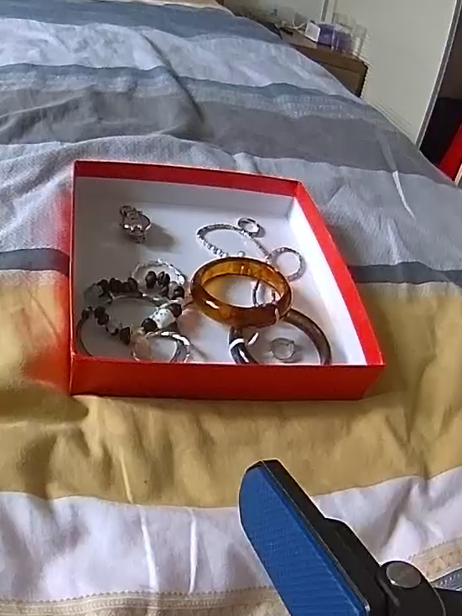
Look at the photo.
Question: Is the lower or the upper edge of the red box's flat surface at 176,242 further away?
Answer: upper

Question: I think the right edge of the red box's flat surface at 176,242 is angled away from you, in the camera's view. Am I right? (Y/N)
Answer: Y

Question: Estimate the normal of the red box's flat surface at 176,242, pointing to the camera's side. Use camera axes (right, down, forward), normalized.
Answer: (0.28, -0.68, -0.68)

